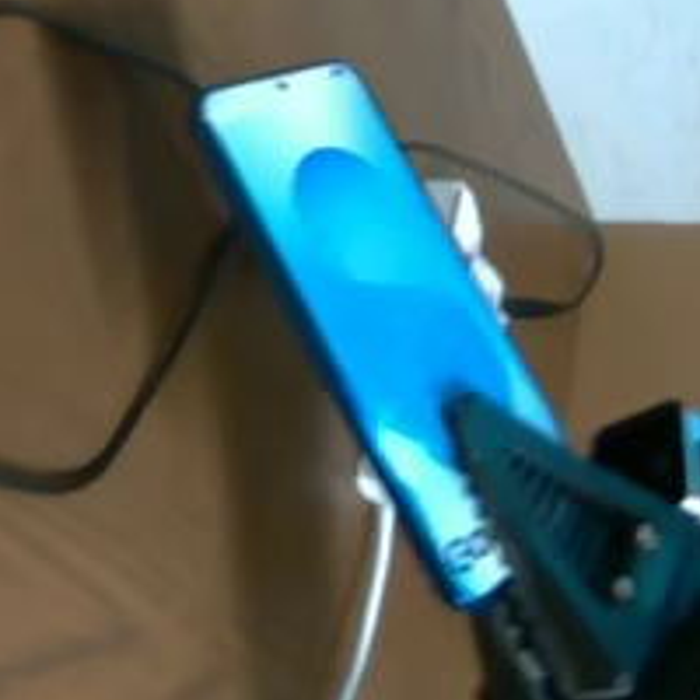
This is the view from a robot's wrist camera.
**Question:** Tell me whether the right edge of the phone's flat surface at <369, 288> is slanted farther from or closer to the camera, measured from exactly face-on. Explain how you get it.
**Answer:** Normal (right, down, forward): [0.60, -0.34, -0.72]
Result: farther from the camera

